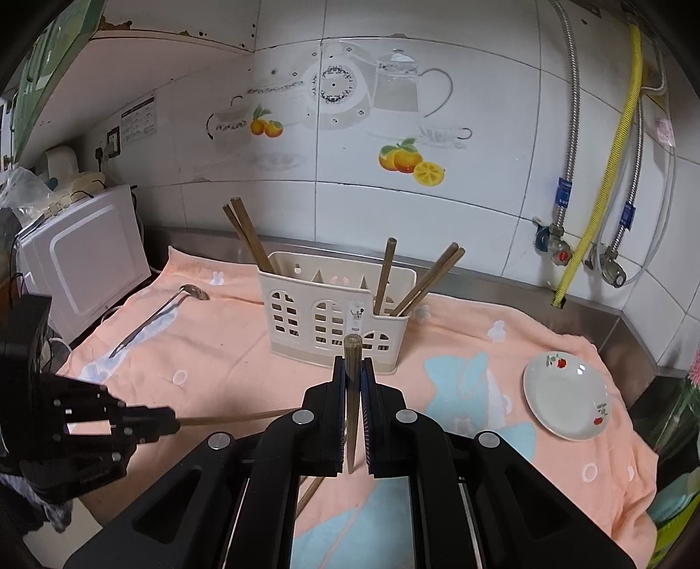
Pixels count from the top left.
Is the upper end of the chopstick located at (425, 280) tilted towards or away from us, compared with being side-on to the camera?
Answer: towards
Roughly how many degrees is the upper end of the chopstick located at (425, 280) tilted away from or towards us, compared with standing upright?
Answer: 17 deg towards
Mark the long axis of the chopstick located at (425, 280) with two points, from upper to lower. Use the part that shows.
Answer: (456, 243) and (392, 317)
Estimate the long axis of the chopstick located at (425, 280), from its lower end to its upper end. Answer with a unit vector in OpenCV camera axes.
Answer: x=0.27, y=-0.54, z=-0.80
